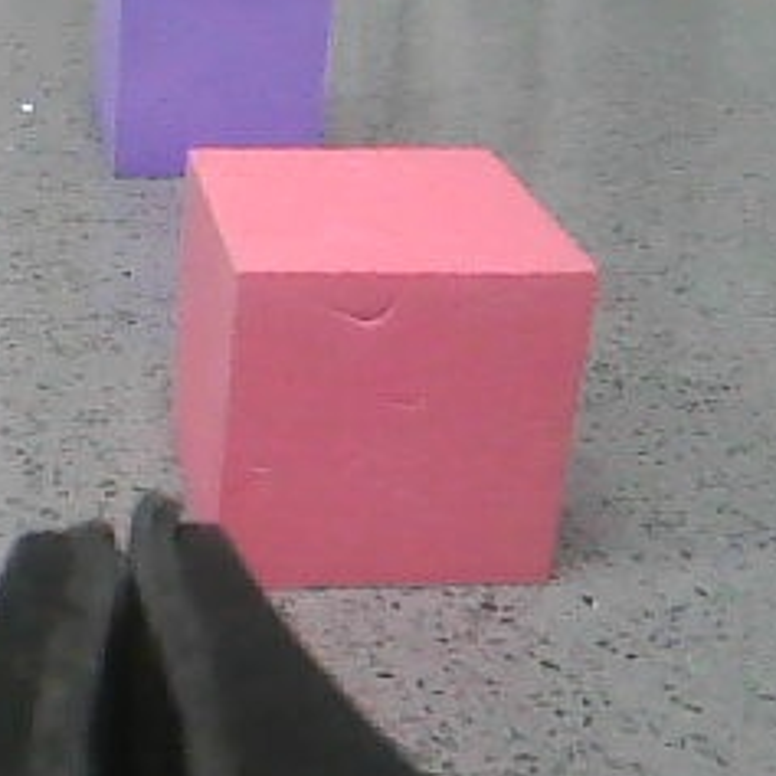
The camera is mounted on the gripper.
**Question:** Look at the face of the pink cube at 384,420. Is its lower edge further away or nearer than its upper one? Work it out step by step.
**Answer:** Normal (right, down, forward): [0.21, 0.48, -0.85]
Result: further away

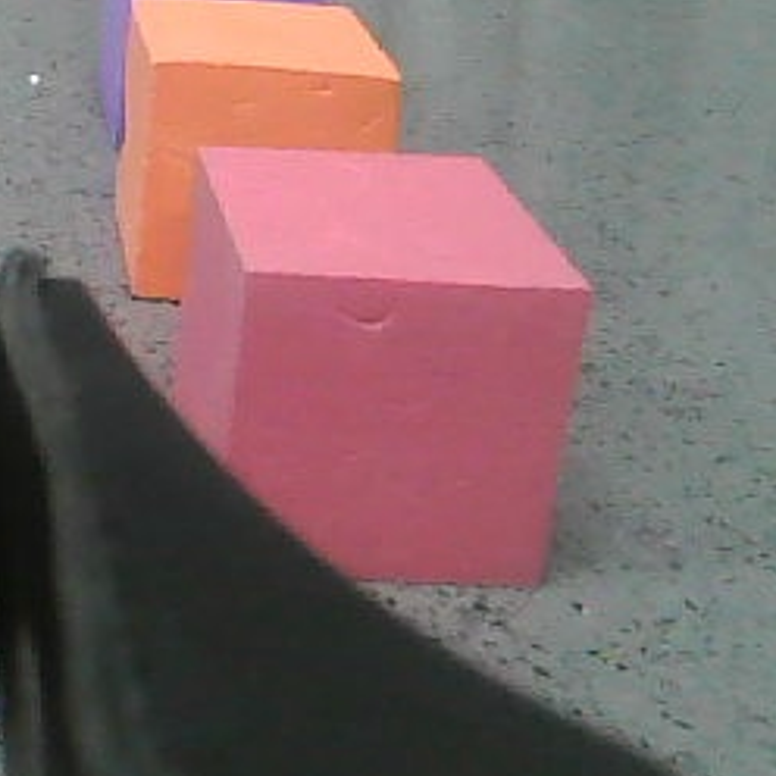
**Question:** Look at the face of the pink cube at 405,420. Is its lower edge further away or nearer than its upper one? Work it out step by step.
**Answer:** Normal (right, down, forward): [0.21, 0.51, -0.83]
Result: further away

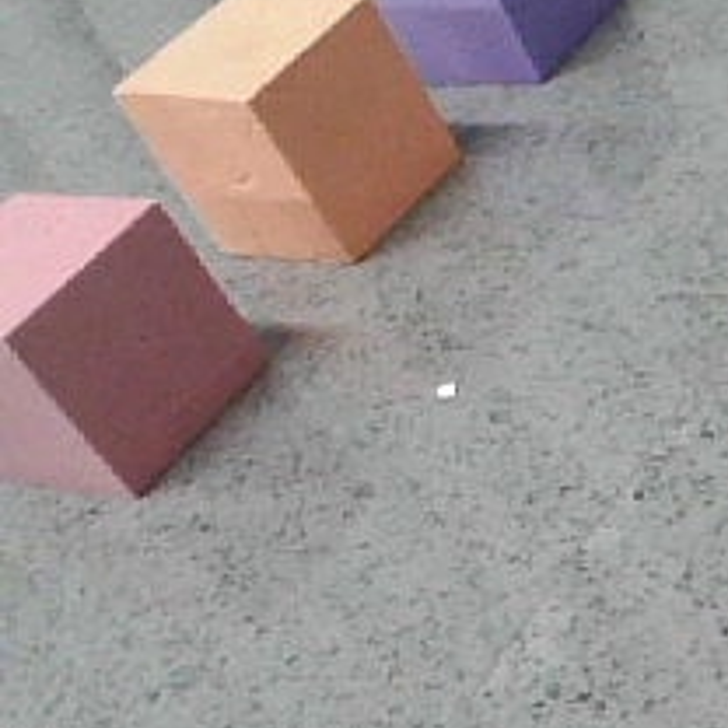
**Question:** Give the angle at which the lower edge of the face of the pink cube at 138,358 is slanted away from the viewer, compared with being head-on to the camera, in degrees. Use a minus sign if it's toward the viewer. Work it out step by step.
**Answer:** Normal (right, down, forward): [0.65, 0.11, -0.75]
Result: 7

